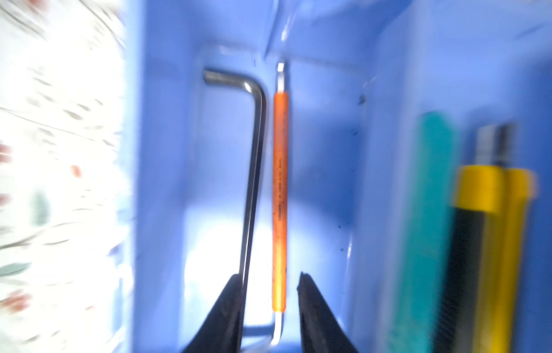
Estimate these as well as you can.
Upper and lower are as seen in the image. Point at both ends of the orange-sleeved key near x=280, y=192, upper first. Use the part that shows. x=281, y=83 and x=278, y=312
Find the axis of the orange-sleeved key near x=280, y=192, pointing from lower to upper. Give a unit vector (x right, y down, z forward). [0.01, -1.00, -0.09]
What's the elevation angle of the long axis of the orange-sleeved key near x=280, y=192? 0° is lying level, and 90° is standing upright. 1 degree
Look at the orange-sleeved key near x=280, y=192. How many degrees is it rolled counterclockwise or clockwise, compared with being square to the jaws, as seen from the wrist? 1 degree clockwise
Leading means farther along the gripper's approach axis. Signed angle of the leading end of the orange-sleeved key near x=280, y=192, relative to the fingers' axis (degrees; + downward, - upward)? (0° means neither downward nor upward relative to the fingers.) -68
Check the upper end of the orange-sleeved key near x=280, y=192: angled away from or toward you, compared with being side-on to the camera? toward me
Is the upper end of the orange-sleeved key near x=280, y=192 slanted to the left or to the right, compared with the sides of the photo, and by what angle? 1 degree to the right
